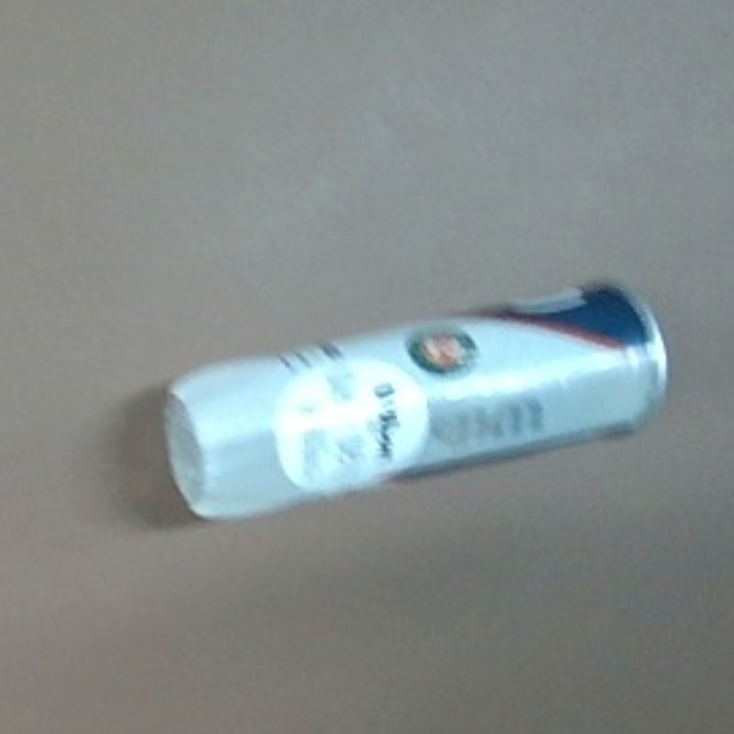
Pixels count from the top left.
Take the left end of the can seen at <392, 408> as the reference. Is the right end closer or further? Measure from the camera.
further
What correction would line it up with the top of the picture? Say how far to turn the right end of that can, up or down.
turn it down by 13 degrees
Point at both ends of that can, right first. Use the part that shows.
<663, 347> and <169, 458>
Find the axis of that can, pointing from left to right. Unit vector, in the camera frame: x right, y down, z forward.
(0.90, -0.17, 0.41)
